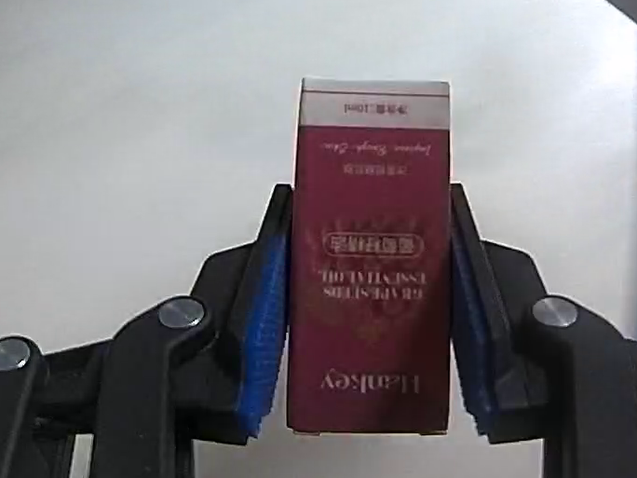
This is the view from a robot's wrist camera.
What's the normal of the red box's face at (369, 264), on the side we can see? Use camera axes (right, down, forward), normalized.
(-0.11, -0.11, -0.99)

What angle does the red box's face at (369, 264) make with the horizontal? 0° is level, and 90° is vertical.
4°

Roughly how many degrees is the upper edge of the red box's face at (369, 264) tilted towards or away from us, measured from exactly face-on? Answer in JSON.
{"direction": "away", "degrees": 4}

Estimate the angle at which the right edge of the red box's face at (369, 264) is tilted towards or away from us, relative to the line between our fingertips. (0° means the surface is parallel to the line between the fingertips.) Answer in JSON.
{"direction": "towards", "degrees": 2}

